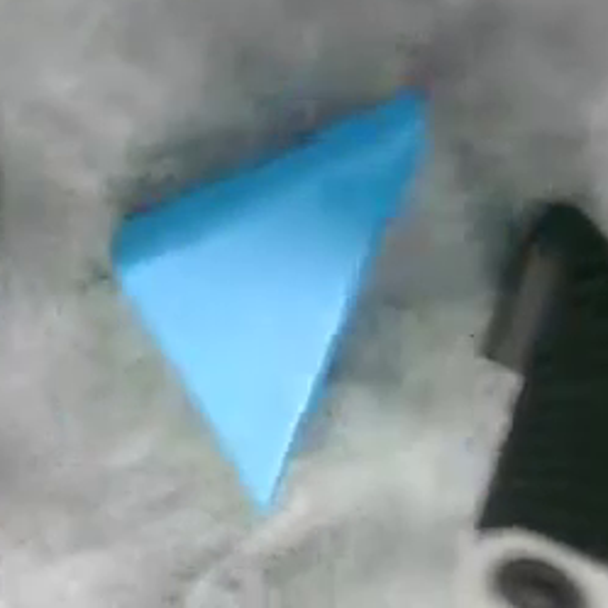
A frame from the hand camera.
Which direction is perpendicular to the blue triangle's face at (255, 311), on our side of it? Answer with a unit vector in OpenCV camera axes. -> x=-0.02, y=0.58, z=-0.82
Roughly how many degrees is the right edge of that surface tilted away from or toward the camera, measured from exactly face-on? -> toward the camera by 4°
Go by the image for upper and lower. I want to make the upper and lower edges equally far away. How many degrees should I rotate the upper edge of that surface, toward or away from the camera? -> turn it away from the camera by 36°
